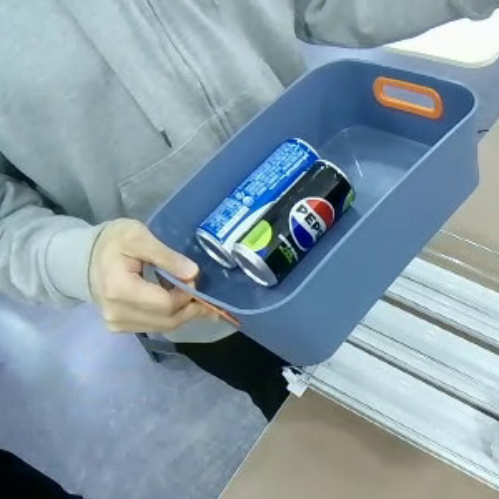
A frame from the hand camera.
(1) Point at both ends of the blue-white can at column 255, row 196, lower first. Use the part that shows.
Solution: column 204, row 250 and column 308, row 143
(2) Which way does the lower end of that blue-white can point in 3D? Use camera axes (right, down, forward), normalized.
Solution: (-0.65, 0.72, -0.25)
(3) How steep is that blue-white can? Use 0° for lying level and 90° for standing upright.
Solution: 2°.
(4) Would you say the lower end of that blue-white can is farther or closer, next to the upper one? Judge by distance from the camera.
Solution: Closer.
